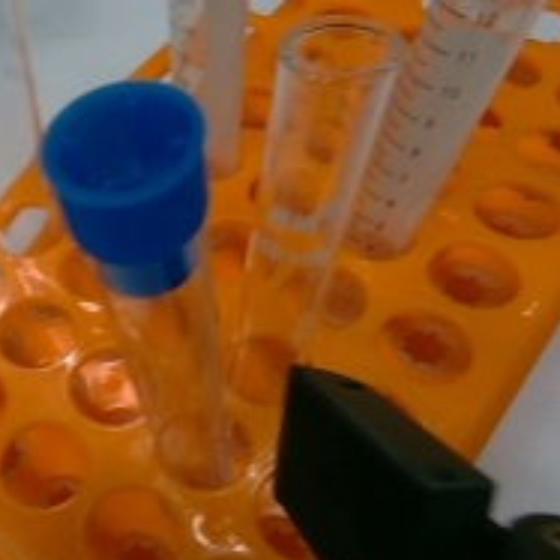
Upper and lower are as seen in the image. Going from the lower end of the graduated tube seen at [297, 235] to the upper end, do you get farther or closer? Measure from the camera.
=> closer
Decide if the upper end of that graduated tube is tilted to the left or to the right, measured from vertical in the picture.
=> to the right
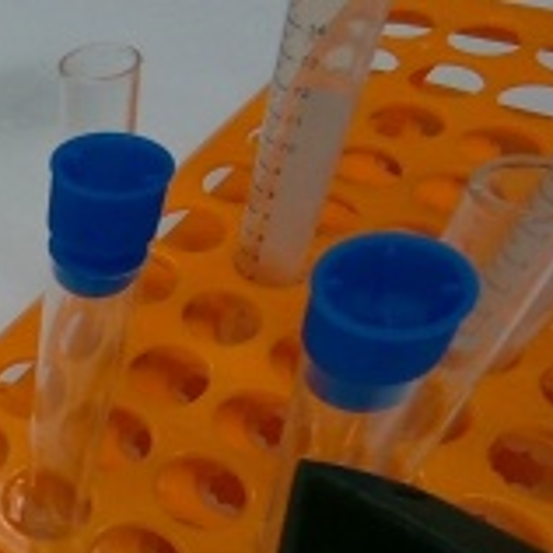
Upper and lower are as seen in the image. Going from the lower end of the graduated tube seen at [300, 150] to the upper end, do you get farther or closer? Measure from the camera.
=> closer
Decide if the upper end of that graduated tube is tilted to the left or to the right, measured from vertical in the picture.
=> to the right
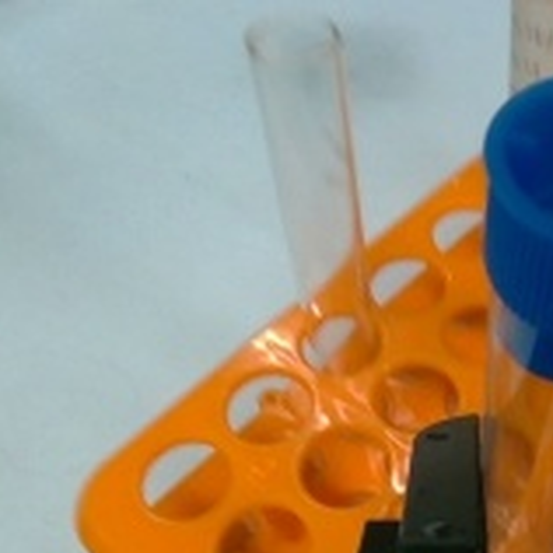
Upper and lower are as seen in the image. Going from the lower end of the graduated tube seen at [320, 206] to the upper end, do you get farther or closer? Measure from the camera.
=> closer
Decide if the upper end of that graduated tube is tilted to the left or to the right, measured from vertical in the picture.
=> to the left
